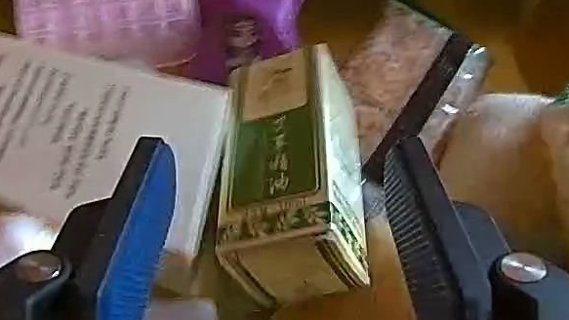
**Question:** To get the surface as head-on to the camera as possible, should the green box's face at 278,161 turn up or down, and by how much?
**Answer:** Turn it 37° down

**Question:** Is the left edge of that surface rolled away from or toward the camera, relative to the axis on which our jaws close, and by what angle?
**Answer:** 22° away from the camera

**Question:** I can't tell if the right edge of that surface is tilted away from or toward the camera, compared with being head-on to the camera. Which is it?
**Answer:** Toward the camera

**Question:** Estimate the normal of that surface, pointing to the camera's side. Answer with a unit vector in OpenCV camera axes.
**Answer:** (-0.36, -0.56, -0.74)

